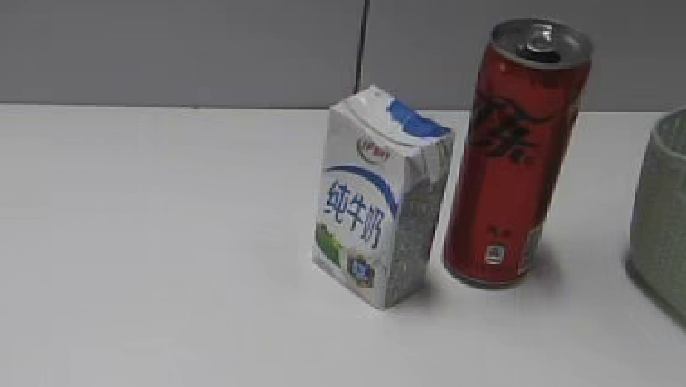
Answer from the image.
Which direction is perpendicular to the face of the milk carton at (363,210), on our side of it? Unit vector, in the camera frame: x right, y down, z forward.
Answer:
(-0.72, 0.32, -0.61)
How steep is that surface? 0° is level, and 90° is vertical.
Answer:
90°.
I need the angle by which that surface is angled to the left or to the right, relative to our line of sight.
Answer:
49° to the left.
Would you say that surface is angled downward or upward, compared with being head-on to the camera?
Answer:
Downward.
